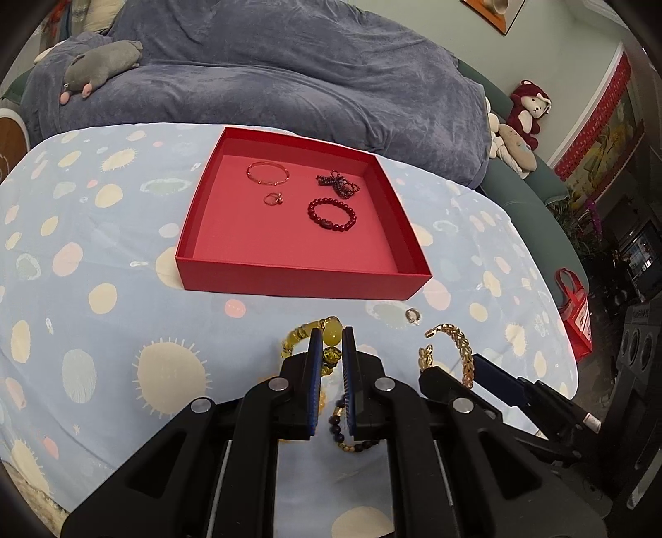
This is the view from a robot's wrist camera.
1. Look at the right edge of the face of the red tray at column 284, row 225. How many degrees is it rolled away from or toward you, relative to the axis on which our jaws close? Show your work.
Normal (right, down, forward): [0.32, -0.56, -0.76]
Line between the fingertips: [1.00, 0.01, 0.01]
Result: Away by 18 degrees.
